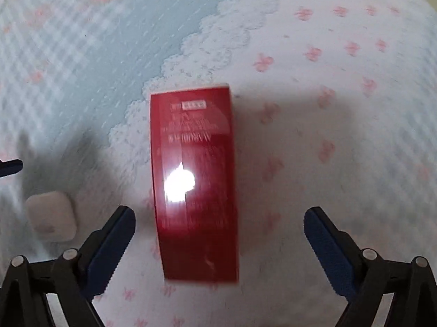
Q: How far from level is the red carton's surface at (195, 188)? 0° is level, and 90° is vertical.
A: 2 degrees.
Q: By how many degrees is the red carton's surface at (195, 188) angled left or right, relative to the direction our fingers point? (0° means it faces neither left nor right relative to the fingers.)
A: Left by 3 degrees.
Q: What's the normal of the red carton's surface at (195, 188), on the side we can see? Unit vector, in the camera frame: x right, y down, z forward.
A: (-0.04, 0.02, -1.00)
